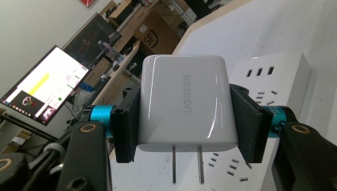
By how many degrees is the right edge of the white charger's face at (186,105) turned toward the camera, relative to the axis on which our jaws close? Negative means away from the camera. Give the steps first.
Normal (right, down, forward): (-0.05, -0.41, -0.91)
Line between the fingertips: (1.00, 0.01, 0.00)
Result: 3

